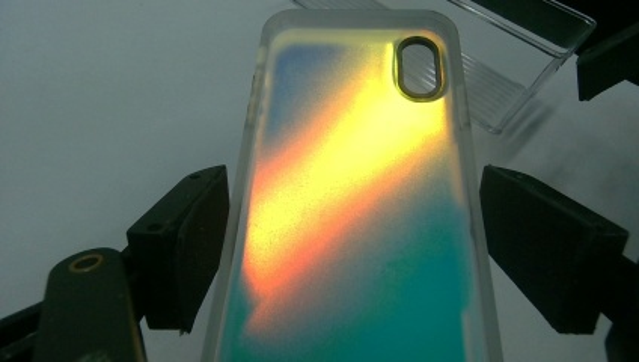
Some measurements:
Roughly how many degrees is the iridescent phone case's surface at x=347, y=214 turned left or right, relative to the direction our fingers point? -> Left by 2°
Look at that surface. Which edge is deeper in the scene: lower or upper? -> Upper
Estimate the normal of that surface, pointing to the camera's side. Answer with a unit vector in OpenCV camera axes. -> x=-0.03, y=-0.39, z=-0.92
